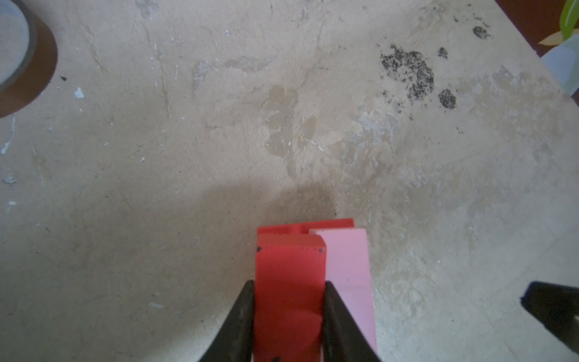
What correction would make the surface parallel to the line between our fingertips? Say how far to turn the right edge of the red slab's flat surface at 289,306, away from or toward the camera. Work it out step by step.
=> Normal (right, down, forward): [0.01, -0.03, -1.00]
Line between the fingertips: [1.00, 0.00, 0.02]
Result: 0 deg.
